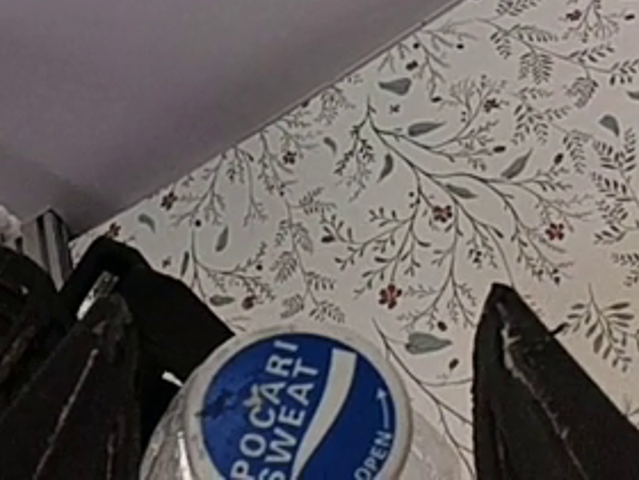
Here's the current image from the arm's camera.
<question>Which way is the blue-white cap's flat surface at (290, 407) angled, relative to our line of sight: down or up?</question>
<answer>up</answer>
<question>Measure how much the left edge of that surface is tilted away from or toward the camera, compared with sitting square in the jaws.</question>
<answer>2 deg toward the camera</answer>
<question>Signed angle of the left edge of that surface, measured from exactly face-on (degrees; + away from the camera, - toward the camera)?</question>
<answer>-1</answer>
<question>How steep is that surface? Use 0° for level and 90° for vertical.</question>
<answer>27 deg</answer>
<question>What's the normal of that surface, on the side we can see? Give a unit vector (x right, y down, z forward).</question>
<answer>x=0.05, y=-0.40, z=-0.91</answer>
